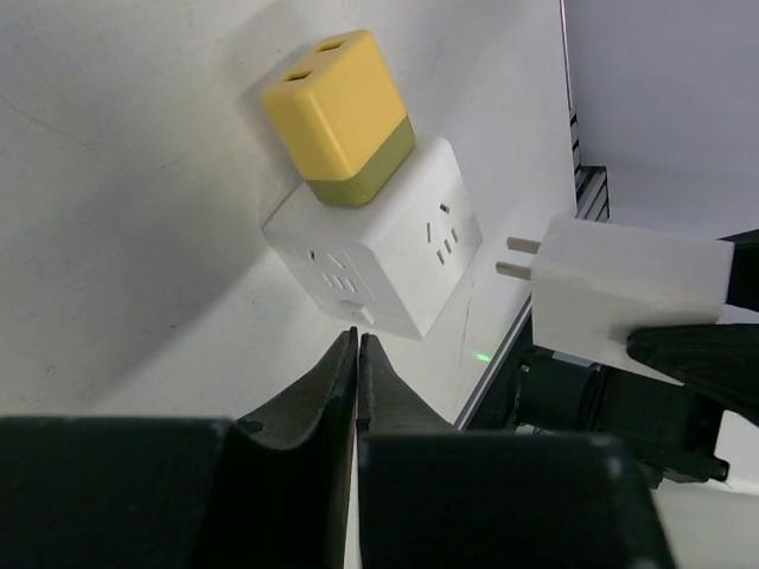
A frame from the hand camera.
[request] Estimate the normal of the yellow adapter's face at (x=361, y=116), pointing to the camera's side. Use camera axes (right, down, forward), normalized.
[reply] (0.73, 0.16, -0.66)
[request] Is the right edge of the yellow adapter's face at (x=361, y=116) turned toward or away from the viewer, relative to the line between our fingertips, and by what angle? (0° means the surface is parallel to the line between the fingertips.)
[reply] away by 47°
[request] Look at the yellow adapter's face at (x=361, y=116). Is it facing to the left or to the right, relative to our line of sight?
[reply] right
